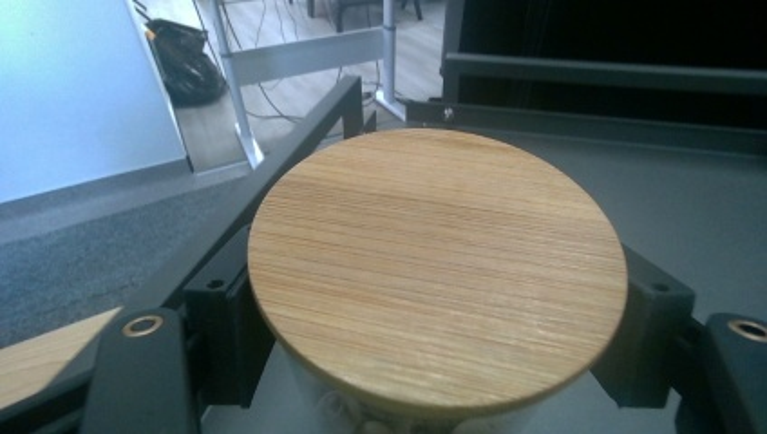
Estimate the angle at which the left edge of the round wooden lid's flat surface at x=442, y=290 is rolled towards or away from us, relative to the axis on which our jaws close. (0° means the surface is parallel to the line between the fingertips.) 0 deg
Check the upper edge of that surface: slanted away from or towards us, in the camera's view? away
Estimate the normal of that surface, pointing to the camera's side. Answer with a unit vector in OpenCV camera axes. [0.00, -0.69, -0.72]
